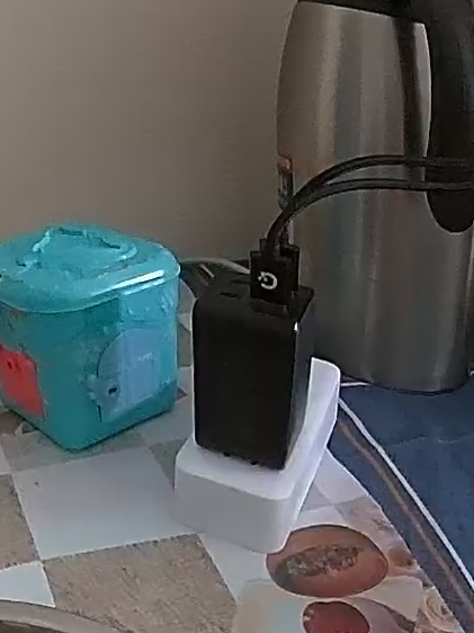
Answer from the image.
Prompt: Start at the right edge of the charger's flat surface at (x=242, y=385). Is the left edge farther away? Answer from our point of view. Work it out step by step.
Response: Normal (right, down, forward): (-0.22, 0.44, -0.87)
Result: Yes.

